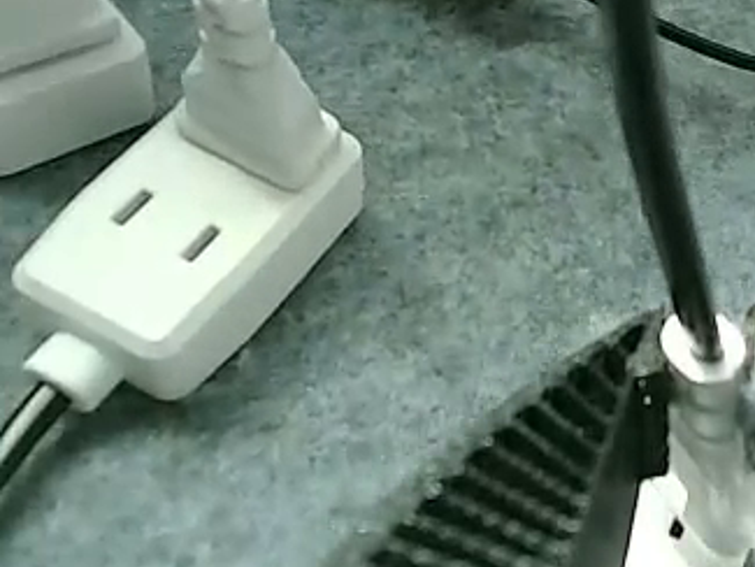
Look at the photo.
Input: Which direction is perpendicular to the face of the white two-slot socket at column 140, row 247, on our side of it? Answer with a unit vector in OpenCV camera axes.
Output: x=-0.05, y=-0.40, z=-0.92
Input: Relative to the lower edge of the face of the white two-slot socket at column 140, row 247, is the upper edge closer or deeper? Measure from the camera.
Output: Deeper
